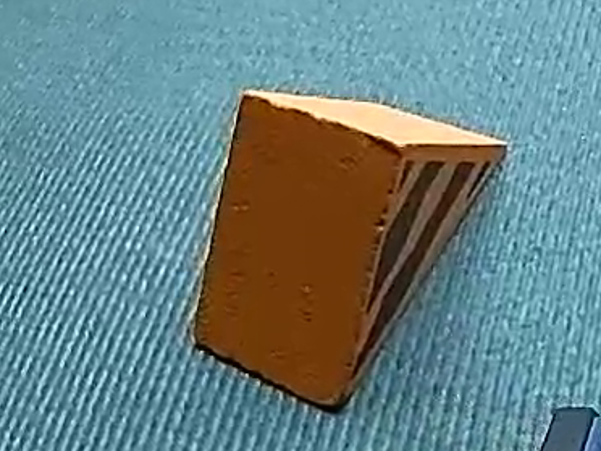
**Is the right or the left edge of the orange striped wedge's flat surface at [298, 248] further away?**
Left

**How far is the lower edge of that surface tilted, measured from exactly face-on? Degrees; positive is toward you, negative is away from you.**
-5

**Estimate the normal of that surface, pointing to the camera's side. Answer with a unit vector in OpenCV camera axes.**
[-0.51, 0.05, -0.86]

